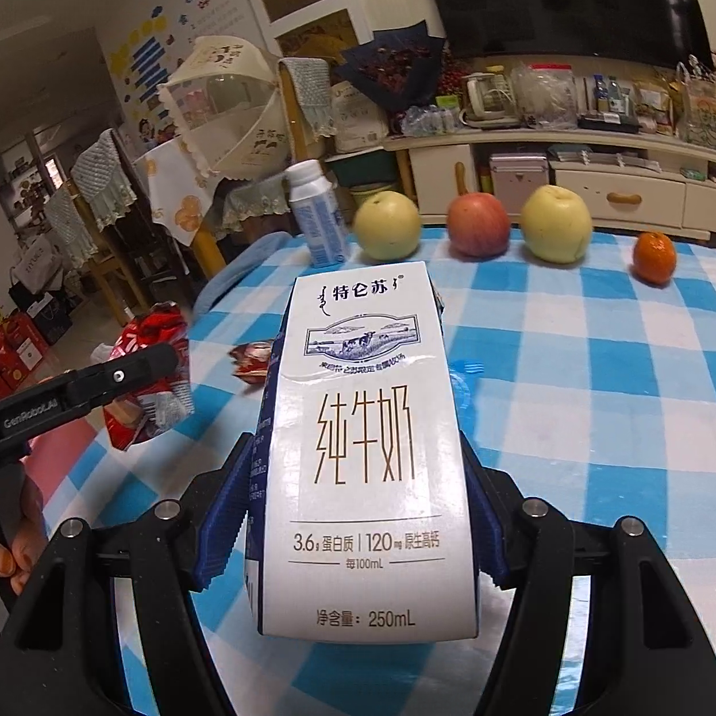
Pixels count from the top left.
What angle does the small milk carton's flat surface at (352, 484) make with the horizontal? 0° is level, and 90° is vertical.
15°.

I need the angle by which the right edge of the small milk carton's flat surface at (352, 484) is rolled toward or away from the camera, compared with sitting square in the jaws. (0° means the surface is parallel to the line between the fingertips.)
Toward by 6°.

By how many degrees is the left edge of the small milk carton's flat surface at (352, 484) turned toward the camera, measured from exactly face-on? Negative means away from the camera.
-7

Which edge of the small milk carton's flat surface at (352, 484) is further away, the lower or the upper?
Upper.

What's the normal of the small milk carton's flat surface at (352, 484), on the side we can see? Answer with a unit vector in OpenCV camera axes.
(-0.10, -0.60, -0.79)

